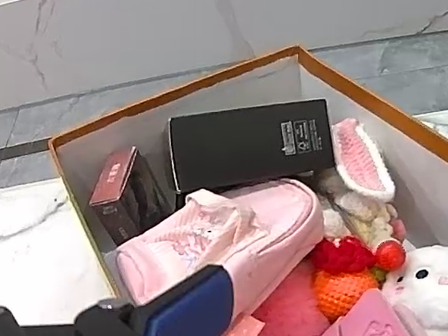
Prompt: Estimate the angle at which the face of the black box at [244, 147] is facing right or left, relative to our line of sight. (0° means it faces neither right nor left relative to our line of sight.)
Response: right by 11 degrees

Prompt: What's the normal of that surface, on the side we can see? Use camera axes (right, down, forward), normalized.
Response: [0.16, 0.02, -0.99]

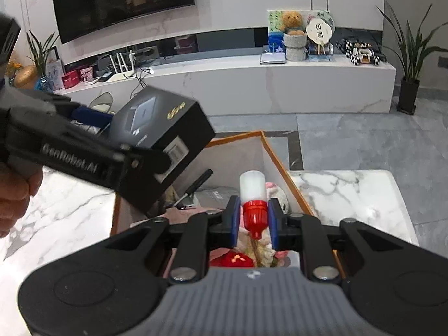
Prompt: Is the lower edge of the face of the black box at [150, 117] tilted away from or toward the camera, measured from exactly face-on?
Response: toward

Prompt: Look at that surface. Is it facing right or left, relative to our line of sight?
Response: left

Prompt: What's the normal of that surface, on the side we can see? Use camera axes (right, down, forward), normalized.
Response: [-0.37, -0.55, -0.75]

